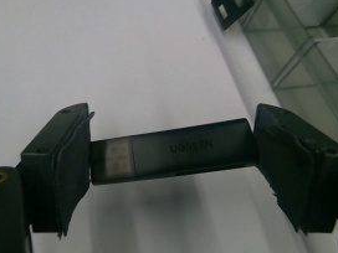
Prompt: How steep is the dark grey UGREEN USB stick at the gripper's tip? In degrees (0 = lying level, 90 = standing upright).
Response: 10°

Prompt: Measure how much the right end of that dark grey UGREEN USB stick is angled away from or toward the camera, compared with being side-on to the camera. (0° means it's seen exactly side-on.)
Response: Away by 4°

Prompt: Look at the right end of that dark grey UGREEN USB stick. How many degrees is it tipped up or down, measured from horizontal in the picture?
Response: Up by 7°

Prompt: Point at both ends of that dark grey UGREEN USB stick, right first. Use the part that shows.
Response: 255,143 and 90,163

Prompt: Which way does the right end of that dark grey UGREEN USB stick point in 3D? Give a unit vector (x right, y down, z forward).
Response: [0.99, -0.12, 0.06]

